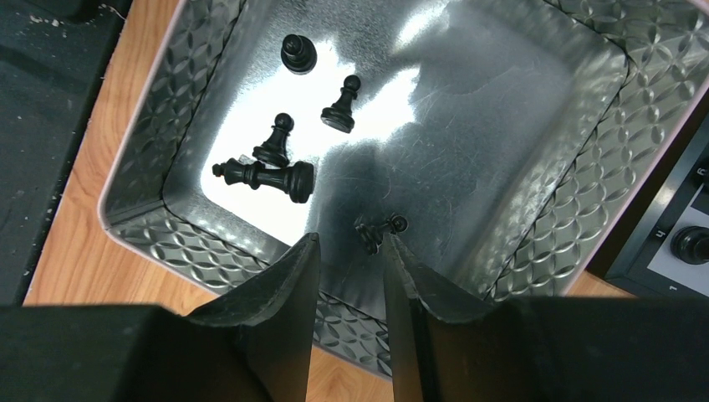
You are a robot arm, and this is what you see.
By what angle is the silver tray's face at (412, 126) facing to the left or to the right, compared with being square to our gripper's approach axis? Right by 1°
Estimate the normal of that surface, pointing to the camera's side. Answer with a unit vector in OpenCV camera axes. [0.00, 0.18, -0.98]
